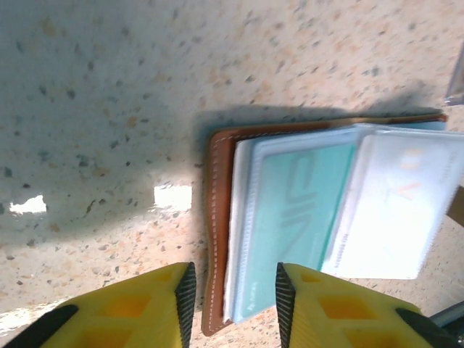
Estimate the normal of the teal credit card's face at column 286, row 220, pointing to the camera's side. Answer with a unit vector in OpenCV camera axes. x=0.49, y=0.40, z=-0.78
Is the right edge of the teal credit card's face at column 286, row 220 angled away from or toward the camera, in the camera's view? Away
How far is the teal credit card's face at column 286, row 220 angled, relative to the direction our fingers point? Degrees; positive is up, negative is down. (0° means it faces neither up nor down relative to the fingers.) 0
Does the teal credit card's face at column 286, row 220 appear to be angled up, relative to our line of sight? No
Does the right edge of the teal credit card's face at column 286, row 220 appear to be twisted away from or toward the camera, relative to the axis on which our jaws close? Away
